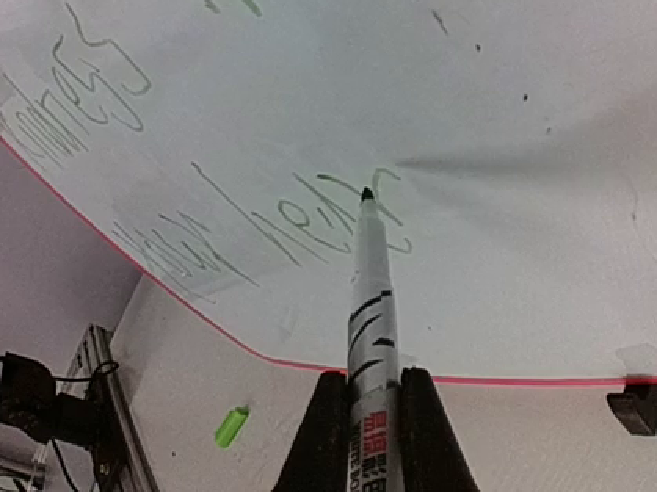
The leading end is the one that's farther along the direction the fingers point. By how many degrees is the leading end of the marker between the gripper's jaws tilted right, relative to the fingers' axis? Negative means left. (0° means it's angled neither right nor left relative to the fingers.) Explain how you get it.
Ends: upper (x=372, y=188); lower (x=374, y=491)
Axis, lower to upper (right, down, forward): x=0.07, y=-0.58, z=0.81
Fingers: x=0.07, y=-0.64, z=0.76
Result: -1
